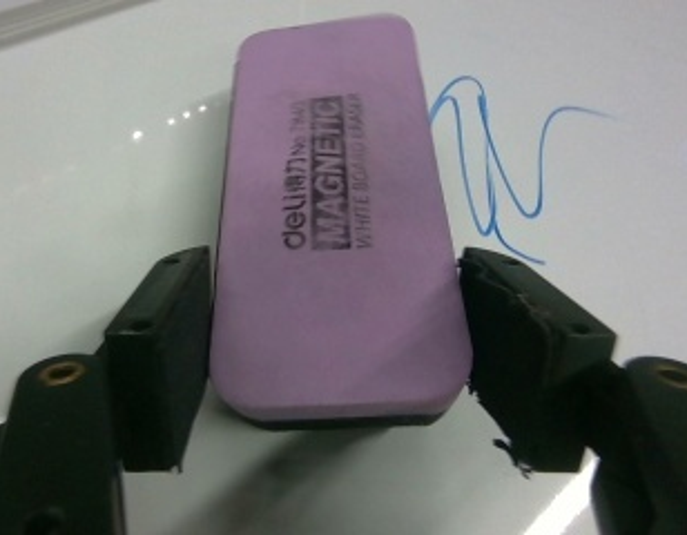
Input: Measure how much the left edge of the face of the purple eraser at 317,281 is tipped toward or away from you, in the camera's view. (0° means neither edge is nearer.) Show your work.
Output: Normal (right, down, forward): x=0.04, y=-0.42, z=-0.90
Result: 0 degrees
